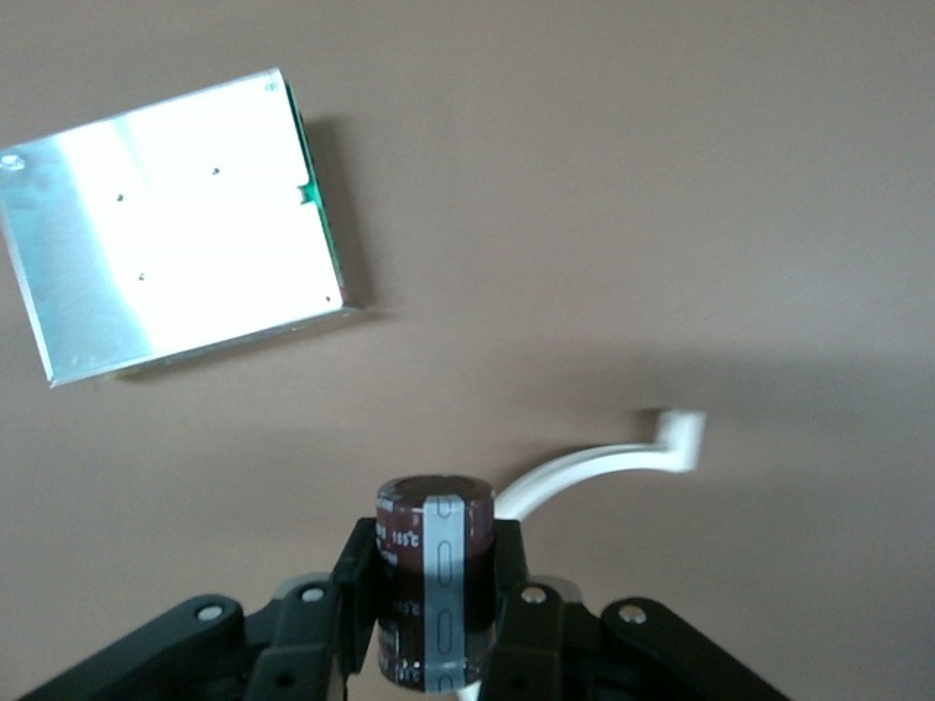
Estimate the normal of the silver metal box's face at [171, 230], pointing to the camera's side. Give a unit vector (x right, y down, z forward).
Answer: (-0.03, 0.05, -1.00)
